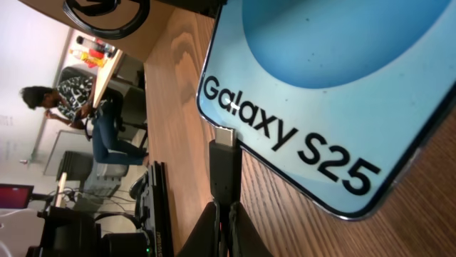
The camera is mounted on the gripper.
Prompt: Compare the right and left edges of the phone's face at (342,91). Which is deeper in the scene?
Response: left

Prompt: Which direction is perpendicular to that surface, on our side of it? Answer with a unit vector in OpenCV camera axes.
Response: (-0.70, 0.08, -0.71)

